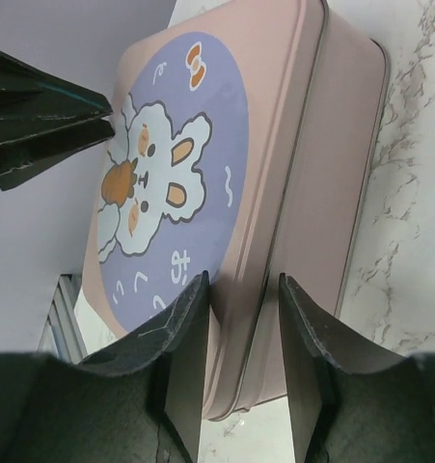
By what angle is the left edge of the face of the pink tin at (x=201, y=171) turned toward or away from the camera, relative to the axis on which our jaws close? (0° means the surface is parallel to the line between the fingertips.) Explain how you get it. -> Normal (right, down, forward): [-0.80, -0.12, -0.59]
Line between the fingertips: [1.00, -0.01, -0.08]
Result: 48 deg away.
